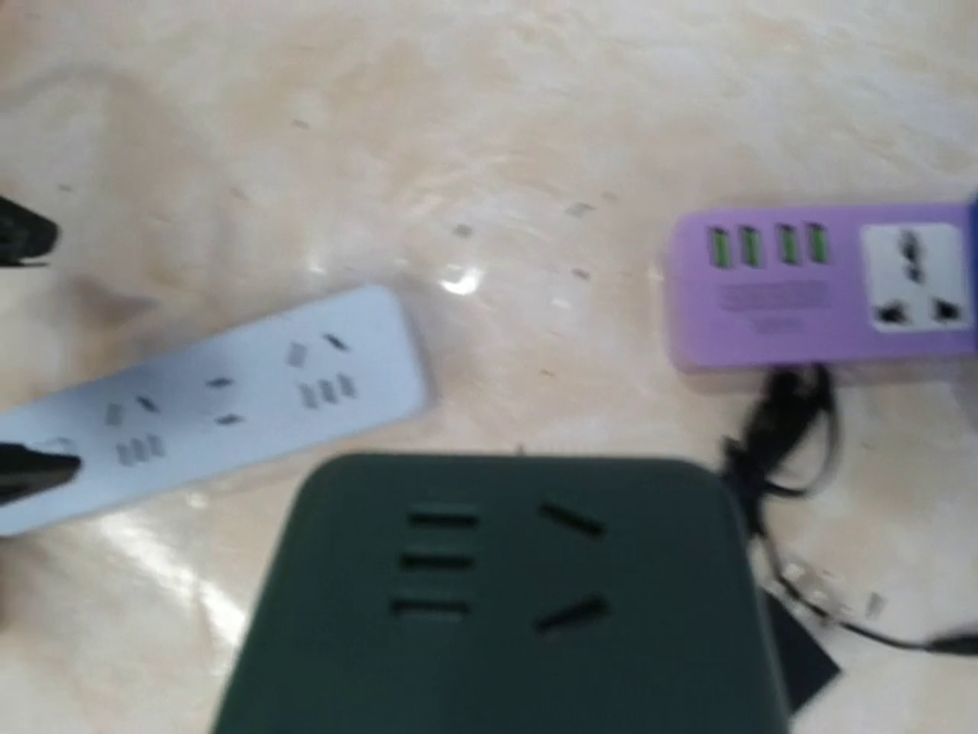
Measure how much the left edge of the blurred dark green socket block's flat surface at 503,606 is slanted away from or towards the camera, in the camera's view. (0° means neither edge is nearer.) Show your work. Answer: Normal (right, down, forward): x=-0.02, y=-0.86, z=-0.51
Result: 0°
